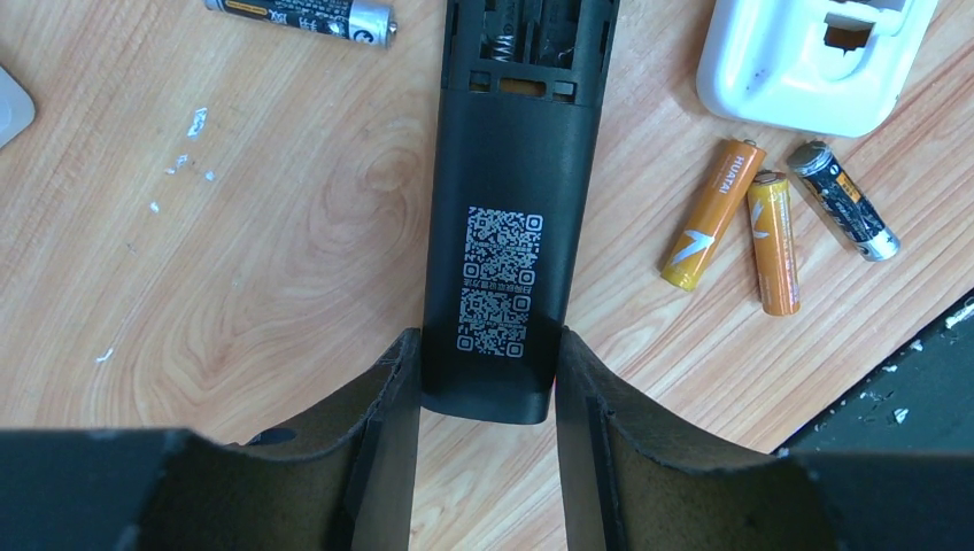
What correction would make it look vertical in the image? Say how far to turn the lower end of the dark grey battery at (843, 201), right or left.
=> Turn it 38 degrees left
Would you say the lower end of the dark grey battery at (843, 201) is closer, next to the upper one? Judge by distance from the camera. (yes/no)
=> No
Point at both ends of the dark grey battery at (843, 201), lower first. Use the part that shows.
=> (888, 258) and (801, 146)
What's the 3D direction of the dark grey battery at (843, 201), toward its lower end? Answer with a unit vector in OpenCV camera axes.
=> (0.74, 0.62, 0.27)
